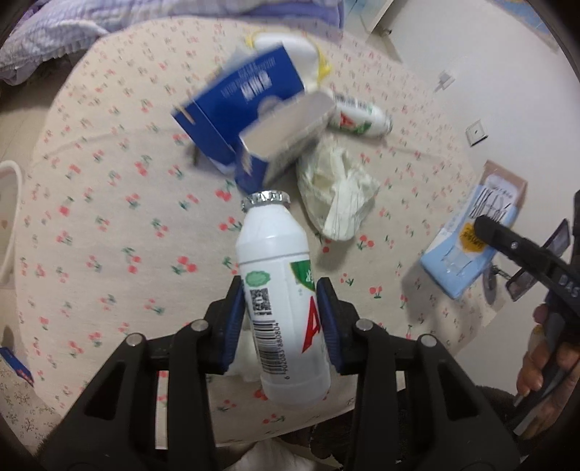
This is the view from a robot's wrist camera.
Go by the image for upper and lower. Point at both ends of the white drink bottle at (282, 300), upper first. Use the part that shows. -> (264, 191) and (302, 408)
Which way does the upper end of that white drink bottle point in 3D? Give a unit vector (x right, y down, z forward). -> x=-0.17, y=-0.98, z=0.13
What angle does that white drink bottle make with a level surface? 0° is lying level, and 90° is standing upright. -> 4 degrees
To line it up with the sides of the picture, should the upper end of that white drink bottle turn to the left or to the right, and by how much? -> Turn it right by 10 degrees
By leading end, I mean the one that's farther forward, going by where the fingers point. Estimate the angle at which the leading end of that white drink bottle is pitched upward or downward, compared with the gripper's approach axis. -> Up by 65 degrees
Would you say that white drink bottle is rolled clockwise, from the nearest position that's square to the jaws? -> Nope
